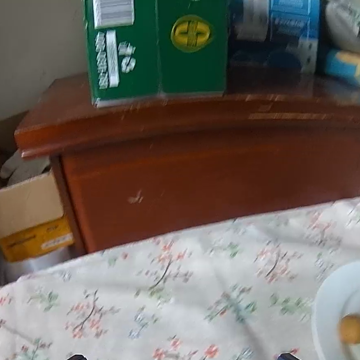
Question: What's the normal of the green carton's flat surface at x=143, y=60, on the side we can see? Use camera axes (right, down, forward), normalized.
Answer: (0.18, 0.44, -0.88)

